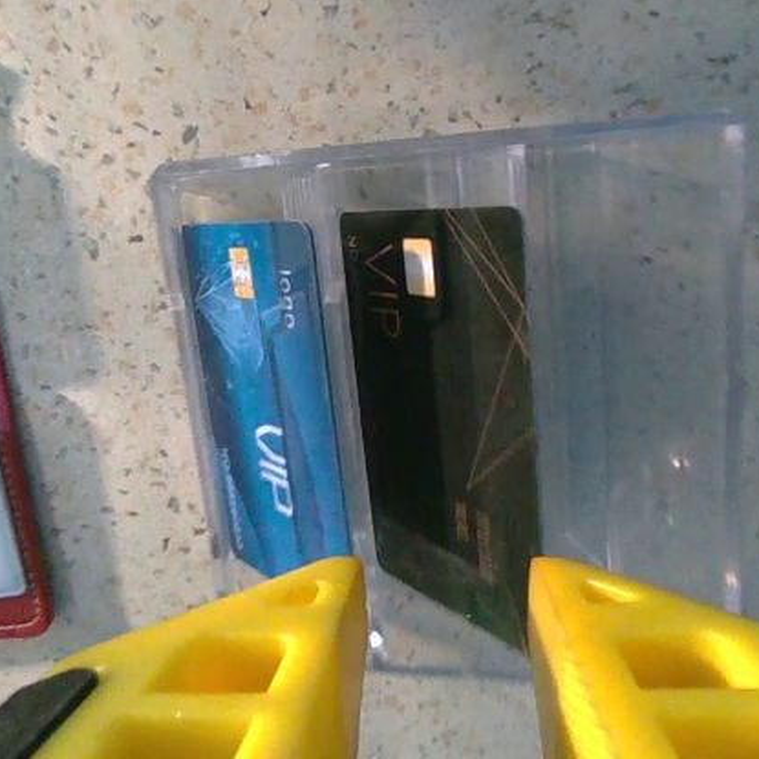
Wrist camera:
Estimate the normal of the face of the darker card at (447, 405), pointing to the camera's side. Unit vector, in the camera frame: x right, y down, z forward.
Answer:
x=-0.73, y=0.25, z=-0.64
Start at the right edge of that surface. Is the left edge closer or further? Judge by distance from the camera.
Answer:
further
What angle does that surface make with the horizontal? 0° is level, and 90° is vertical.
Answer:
41 degrees
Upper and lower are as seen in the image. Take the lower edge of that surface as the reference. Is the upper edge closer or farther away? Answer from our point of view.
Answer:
closer
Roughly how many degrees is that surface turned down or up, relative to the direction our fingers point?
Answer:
11 degrees up
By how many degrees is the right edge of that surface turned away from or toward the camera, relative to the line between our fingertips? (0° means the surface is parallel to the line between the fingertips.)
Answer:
42 degrees toward the camera
